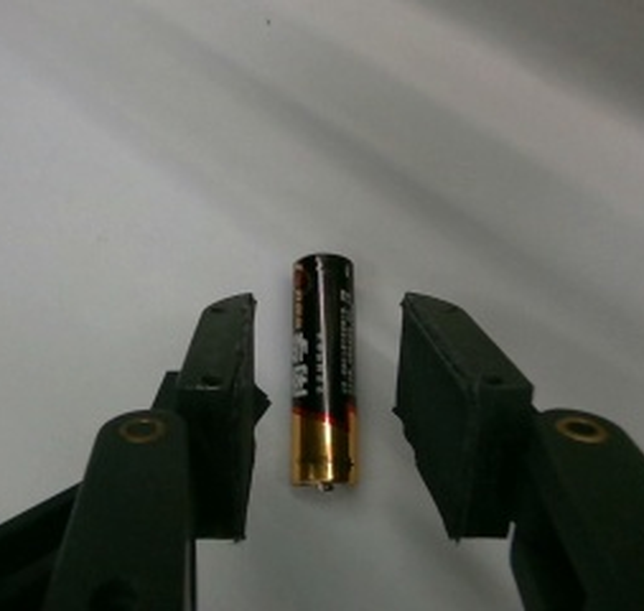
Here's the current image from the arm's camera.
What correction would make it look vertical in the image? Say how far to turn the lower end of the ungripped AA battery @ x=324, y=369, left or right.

Turn it left by 1 deg

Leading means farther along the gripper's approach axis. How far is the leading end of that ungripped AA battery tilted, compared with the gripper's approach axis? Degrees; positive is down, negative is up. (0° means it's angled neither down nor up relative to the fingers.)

-52

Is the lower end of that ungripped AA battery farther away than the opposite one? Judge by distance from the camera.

No

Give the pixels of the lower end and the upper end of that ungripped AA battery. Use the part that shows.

x=325, y=490 and x=322, y=253

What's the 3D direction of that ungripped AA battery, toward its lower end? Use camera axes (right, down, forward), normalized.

x=0.01, y=0.94, z=-0.34

